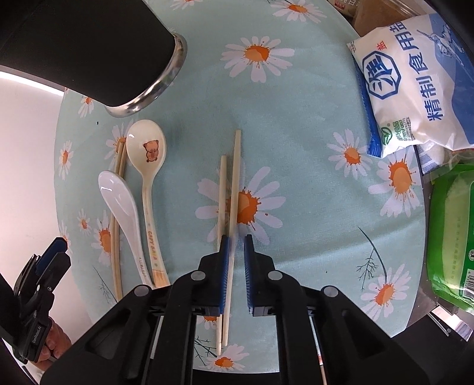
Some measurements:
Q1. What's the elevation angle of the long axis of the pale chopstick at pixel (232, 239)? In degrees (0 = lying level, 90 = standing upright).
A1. 1 degree

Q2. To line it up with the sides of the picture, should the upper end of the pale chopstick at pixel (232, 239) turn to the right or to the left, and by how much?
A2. turn it to the left by 4 degrees

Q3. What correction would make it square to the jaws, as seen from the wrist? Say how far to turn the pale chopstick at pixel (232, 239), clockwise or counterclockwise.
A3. turn it counterclockwise by 4 degrees

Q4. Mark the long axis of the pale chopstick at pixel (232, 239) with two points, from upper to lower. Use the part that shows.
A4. (239, 130) and (225, 346)

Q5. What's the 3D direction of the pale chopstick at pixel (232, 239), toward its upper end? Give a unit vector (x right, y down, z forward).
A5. (0.06, -1.00, -0.01)

